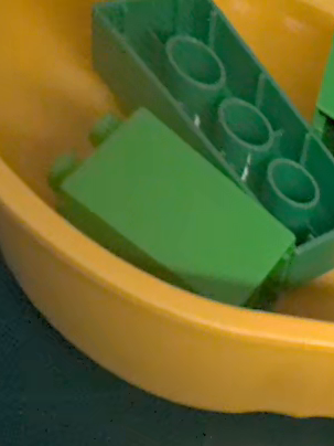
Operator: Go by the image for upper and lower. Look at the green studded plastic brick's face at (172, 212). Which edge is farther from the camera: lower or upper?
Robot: The upper edge
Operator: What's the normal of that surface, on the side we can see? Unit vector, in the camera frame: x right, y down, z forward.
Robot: [0.12, -0.54, -0.83]
